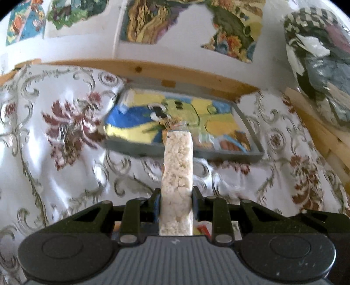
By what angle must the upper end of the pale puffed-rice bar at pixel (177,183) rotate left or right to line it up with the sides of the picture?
Turn it 3° left

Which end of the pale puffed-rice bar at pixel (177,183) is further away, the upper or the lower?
Upper

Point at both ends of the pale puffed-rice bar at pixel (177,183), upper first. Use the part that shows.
(180,130) and (174,236)

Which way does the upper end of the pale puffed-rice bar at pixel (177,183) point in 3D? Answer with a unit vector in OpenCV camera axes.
x=0.06, y=-0.78, z=0.63

